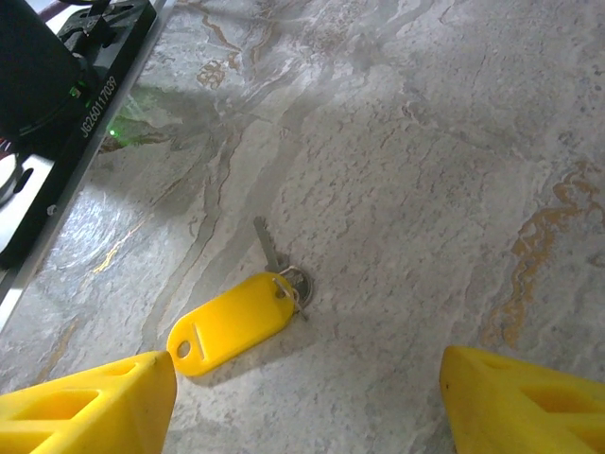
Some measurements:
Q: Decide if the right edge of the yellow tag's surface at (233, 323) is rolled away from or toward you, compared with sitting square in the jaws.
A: toward
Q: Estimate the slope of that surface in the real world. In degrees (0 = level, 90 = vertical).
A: 2°
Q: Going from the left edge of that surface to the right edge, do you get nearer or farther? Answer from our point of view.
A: nearer
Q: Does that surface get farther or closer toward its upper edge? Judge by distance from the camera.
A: farther
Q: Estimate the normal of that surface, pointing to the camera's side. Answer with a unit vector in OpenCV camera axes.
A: (-0.27, -0.46, -0.85)
